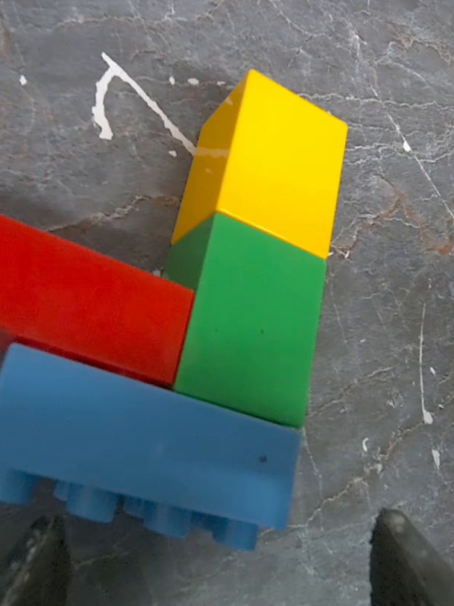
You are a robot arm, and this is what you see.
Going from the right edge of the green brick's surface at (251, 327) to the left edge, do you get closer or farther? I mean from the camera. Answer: closer
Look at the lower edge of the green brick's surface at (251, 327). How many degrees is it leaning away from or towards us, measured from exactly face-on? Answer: 8 degrees towards
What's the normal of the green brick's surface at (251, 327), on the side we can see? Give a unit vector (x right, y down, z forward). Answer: (0.44, -0.16, -0.88)
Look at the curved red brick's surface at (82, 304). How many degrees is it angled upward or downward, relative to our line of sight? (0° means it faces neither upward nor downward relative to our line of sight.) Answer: 8 degrees up
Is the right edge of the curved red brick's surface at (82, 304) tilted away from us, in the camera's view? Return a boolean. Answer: true
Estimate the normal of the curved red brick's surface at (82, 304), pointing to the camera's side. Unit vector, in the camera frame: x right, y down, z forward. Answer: (0.44, -0.14, -0.89)
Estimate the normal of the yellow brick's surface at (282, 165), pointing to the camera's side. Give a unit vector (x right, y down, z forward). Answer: (0.43, -0.15, -0.89)
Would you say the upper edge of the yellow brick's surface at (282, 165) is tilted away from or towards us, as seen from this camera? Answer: away
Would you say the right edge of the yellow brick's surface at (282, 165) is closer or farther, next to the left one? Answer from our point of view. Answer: farther
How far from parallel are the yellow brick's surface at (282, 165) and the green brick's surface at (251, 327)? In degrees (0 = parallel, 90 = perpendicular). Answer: 1 degree
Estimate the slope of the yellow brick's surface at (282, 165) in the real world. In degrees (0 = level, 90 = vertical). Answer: 2 degrees
